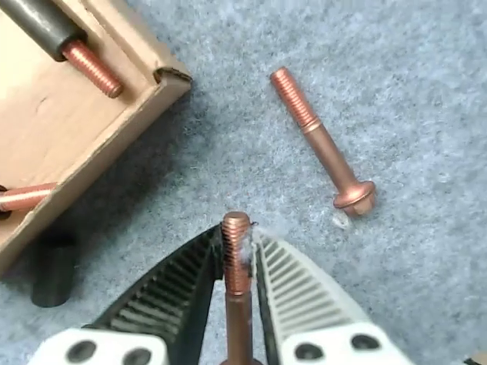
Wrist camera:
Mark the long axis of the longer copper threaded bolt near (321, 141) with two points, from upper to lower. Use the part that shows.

(276, 70) and (366, 213)

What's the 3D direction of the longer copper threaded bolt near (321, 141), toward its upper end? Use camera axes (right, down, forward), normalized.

[-0.56, -0.82, -0.16]

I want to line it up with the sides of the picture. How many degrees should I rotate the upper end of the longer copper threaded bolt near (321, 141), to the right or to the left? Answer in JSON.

{"turn": "right", "degrees": 32}

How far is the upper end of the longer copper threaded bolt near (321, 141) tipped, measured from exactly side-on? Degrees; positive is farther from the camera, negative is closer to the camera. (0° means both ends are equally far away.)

-11

